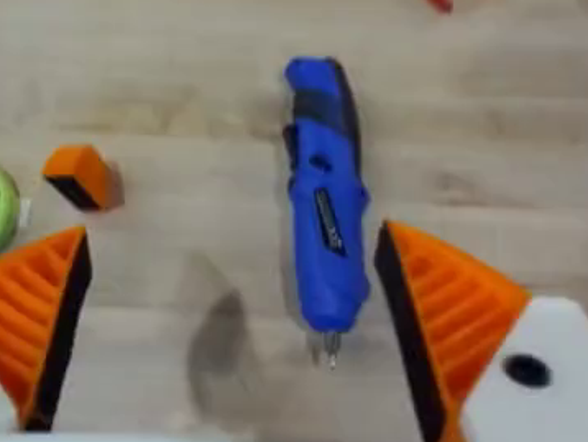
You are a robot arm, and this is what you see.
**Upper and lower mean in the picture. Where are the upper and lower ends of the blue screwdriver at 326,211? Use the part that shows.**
317,56 and 335,367

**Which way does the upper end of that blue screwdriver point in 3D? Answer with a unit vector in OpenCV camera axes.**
(-0.04, -0.95, 0.30)

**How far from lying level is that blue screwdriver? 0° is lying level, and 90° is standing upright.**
2°.

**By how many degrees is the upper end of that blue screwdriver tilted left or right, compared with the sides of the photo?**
3° left.

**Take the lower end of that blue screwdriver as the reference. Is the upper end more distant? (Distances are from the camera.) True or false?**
True.

